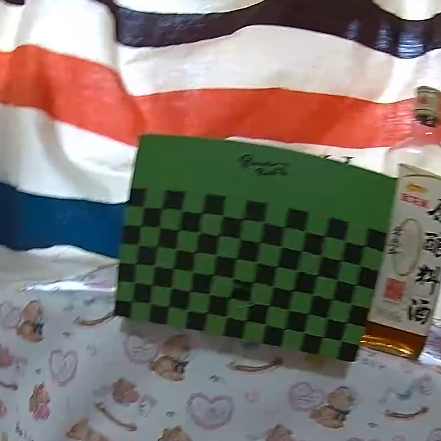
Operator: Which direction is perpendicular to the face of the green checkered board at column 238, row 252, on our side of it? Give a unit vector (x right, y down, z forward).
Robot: (-0.13, -0.04, -0.99)
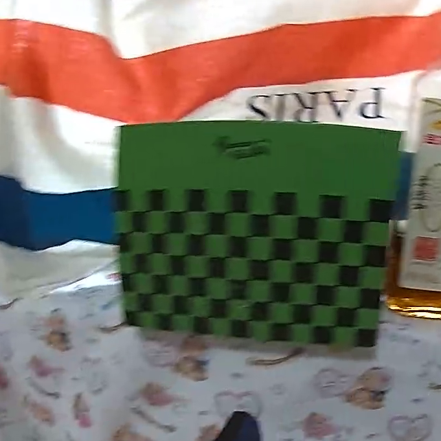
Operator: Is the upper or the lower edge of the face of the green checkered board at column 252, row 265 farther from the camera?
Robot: the lower edge
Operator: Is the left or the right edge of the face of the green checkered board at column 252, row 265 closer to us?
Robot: the right edge
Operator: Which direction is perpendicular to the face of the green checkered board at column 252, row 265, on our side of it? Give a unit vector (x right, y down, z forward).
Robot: (-0.30, 0.19, -0.94)
